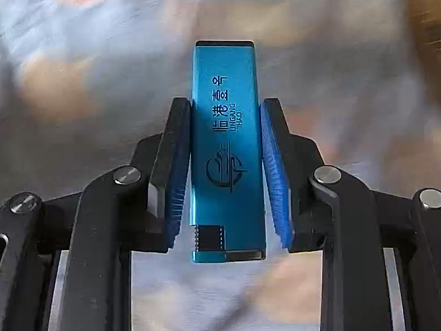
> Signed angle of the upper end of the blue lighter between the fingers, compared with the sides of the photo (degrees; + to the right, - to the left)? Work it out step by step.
Ends: upper x=223, y=40; lower x=227, y=262
Result: -1
